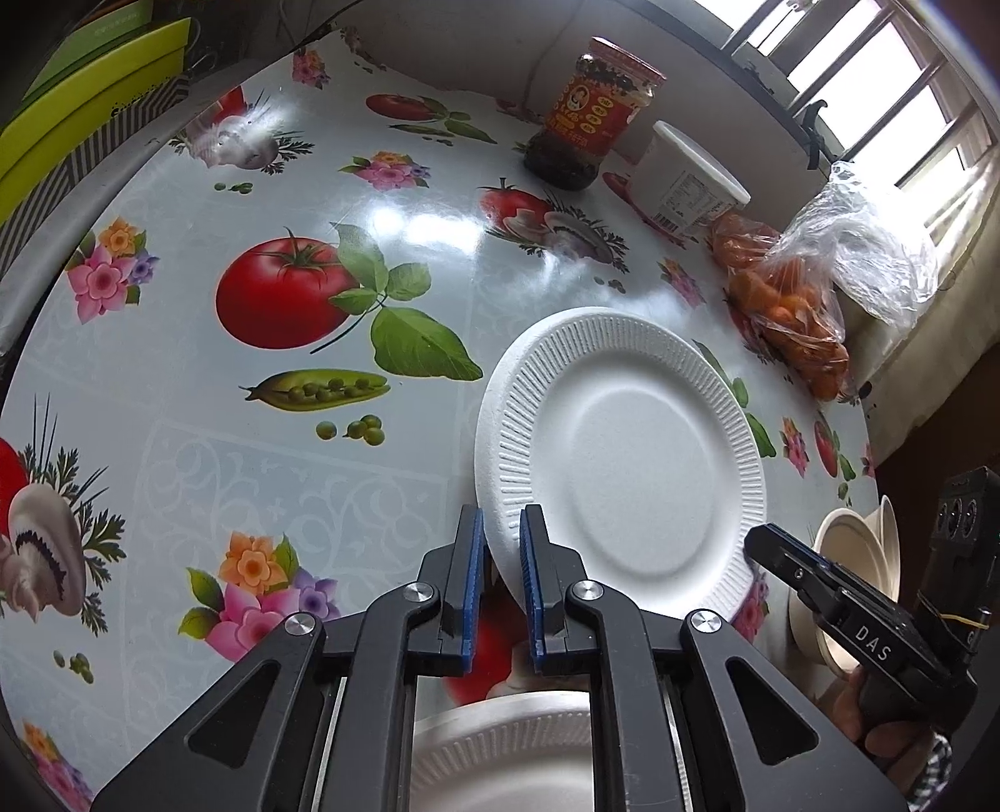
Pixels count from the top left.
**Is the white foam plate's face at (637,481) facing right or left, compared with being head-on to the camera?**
right

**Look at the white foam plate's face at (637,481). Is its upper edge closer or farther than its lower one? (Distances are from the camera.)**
farther

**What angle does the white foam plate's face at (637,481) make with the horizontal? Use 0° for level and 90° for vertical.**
4 degrees

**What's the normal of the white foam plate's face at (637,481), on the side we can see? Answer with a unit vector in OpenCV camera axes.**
[0.36, -0.37, -0.86]

